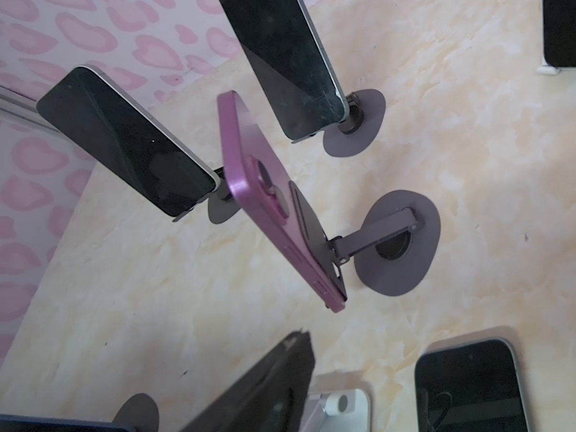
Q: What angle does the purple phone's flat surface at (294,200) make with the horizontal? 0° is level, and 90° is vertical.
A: 65°
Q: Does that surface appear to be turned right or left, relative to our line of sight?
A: right
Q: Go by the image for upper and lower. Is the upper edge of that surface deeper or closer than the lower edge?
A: deeper
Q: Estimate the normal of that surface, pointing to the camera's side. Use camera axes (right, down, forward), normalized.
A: (0.90, -0.37, -0.22)
